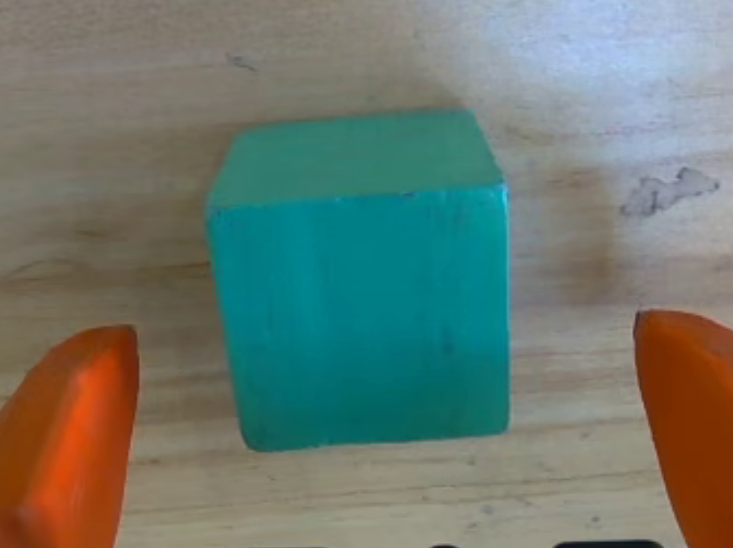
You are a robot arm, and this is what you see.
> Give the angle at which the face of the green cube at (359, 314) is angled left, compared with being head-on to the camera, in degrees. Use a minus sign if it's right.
-1
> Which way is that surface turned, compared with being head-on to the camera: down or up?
Down.
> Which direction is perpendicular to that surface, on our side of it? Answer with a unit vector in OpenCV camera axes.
x=0.02, y=0.39, z=-0.92
